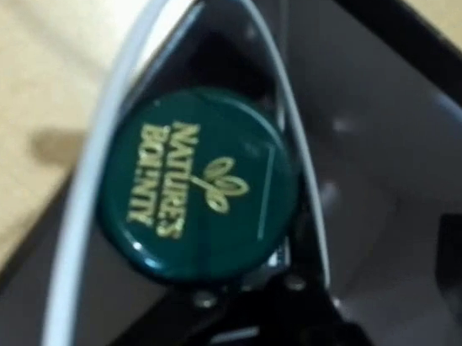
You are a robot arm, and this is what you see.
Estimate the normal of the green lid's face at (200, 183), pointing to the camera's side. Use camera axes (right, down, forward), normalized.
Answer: [0.10, -0.30, -0.95]
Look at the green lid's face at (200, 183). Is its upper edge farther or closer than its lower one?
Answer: farther
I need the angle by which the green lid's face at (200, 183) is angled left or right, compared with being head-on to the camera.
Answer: 3 deg right
